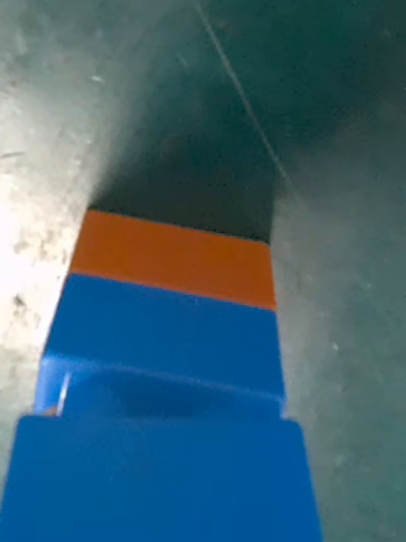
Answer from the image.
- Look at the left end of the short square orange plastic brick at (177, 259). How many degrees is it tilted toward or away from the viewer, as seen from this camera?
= Toward by 3 deg.
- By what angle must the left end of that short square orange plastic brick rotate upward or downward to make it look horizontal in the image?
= Turn it down by 12 deg.
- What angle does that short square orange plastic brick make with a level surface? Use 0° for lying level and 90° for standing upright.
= 0 deg.
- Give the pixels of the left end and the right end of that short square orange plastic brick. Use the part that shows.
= (75, 238) and (280, 280)
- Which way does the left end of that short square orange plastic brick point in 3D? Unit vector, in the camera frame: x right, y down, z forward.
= [-0.98, -0.18, -0.09]
